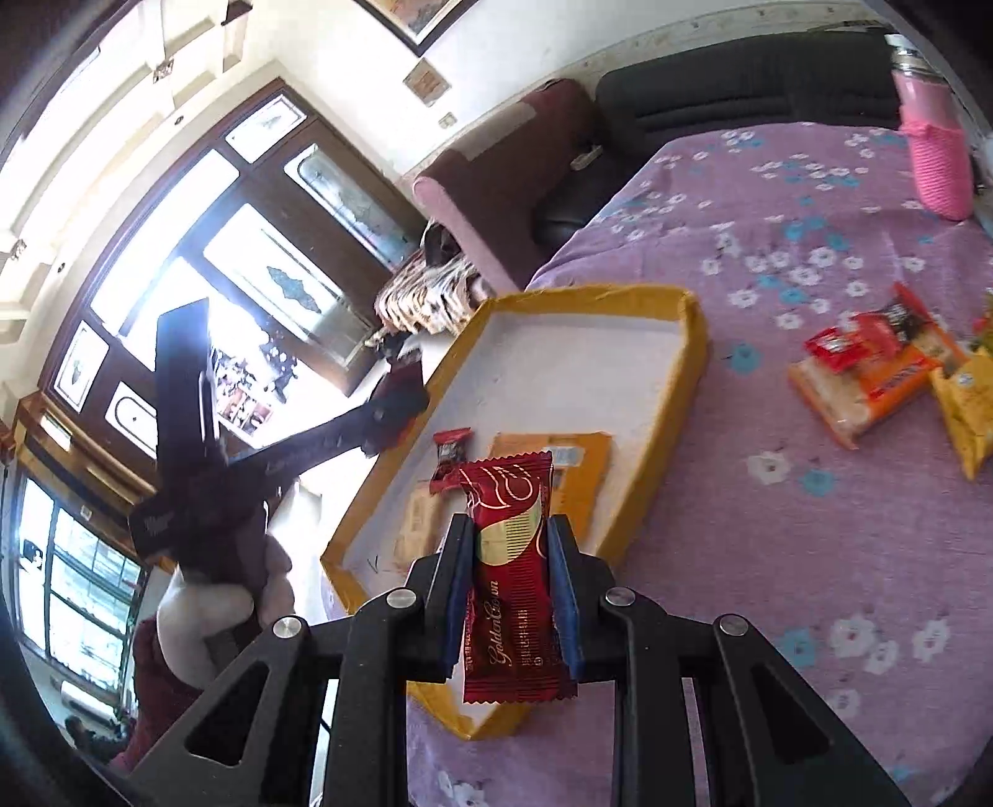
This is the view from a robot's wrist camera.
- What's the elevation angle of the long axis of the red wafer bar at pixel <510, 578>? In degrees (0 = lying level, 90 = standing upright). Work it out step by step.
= Ends: lower <508, 702>; upper <512, 453>
Axis, upper to lower (right, down, forward): [-0.03, 0.79, -0.61]
Up: [-0.56, -0.57, -0.60]
Result: 4°
